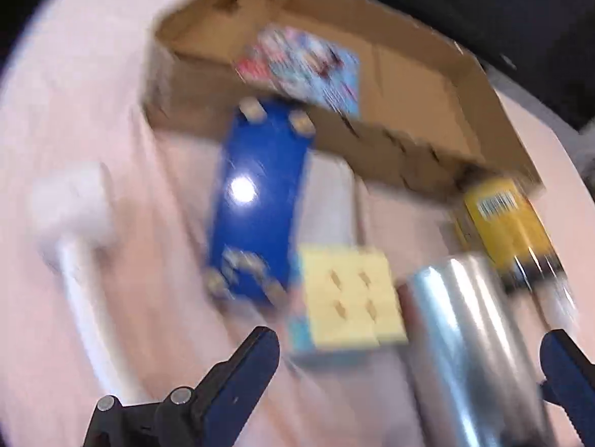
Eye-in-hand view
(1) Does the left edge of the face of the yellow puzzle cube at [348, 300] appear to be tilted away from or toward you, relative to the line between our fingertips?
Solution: toward
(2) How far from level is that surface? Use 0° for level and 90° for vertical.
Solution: 2 deg
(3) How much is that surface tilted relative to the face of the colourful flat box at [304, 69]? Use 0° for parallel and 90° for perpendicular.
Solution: 4 deg
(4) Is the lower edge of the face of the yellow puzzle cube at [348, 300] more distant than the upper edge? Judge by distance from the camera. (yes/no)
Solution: no
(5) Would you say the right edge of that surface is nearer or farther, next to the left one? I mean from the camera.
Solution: farther
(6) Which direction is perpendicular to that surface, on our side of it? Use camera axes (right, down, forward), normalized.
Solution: x=0.28, y=-0.47, z=-0.84
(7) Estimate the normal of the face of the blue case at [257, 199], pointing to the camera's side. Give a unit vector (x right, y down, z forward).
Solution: x=0.24, y=-0.35, z=-0.91
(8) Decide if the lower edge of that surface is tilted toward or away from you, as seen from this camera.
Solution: toward
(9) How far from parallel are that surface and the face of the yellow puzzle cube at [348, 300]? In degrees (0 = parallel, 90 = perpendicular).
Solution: 8 deg
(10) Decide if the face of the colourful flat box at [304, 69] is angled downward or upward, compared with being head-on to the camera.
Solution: up
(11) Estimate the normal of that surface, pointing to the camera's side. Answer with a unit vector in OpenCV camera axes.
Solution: x=0.31, y=-0.51, z=-0.80
